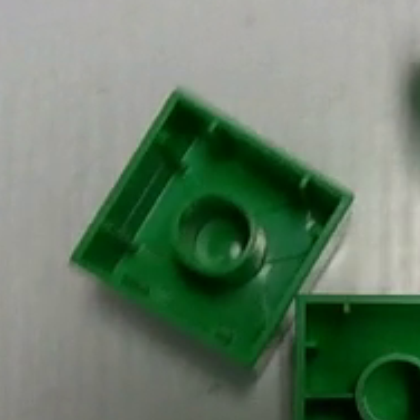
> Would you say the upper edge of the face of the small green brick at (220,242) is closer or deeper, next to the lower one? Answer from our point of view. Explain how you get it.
Normal (right, down, forward): x=-0.09, y=-0.26, z=-0.96
Result: Deeper.
